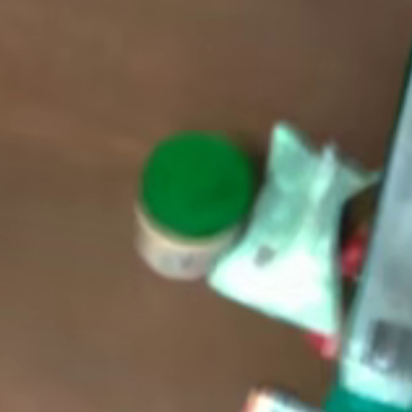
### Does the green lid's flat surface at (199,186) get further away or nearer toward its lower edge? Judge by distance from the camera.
Nearer.

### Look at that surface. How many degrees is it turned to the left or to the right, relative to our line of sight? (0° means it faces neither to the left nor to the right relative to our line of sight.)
3° to the right.

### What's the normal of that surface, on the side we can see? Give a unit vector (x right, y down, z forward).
[0.06, -0.37, -0.93]

